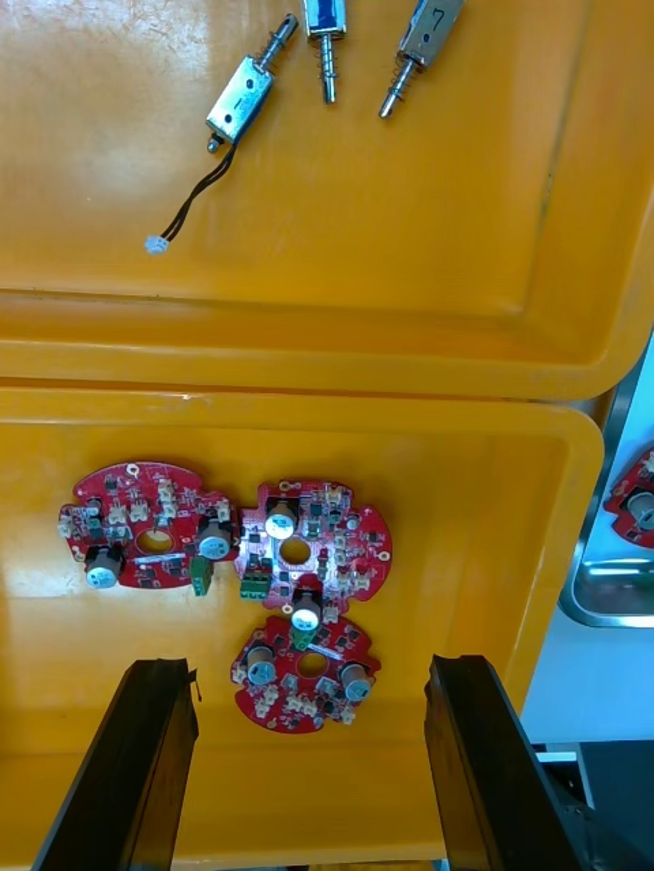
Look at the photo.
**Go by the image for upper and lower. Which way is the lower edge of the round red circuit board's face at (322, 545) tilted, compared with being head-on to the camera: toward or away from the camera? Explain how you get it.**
Normal (right, down, forward): [-0.05, 0.42, -0.91]
Result: Away from the camera

